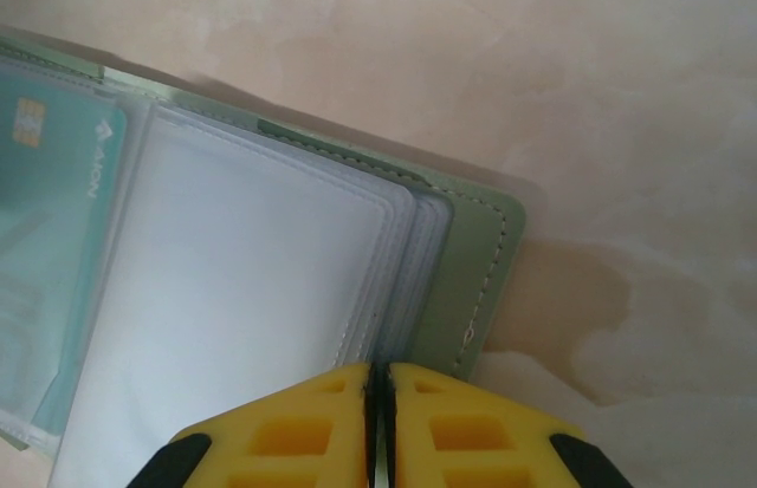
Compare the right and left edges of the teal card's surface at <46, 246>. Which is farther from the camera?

the left edge

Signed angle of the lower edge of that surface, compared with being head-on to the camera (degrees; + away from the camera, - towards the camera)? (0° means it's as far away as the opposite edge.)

11

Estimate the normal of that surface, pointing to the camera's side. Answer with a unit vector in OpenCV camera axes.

(-0.23, 0.14, -0.96)

